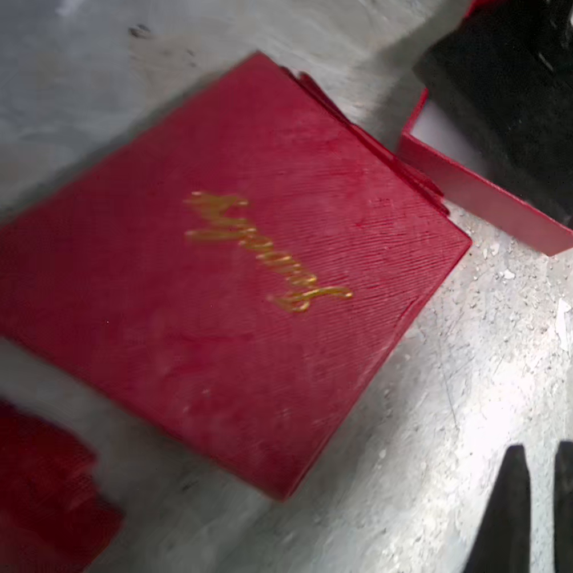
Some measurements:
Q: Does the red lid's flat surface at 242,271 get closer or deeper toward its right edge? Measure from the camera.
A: closer
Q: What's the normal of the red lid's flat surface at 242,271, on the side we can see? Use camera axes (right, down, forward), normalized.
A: x=-0.08, y=-0.10, z=-0.99
